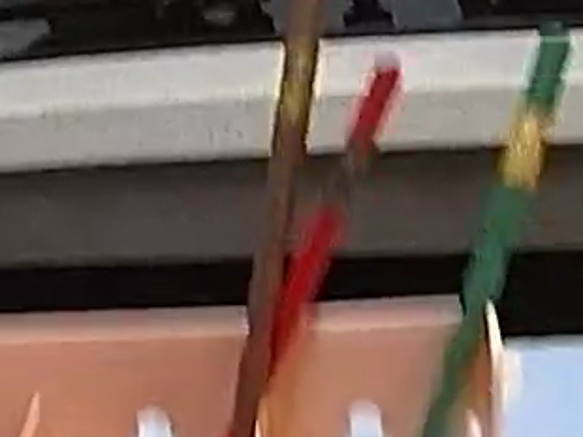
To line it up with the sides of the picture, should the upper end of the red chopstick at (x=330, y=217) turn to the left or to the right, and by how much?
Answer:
turn it 22 degrees left
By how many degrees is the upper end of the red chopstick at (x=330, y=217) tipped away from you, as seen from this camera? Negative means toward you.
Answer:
-6
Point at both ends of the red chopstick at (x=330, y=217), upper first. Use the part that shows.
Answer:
(x=394, y=60) and (x=265, y=374)
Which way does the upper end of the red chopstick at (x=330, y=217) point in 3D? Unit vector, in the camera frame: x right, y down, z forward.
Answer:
(0.37, -0.92, -0.12)
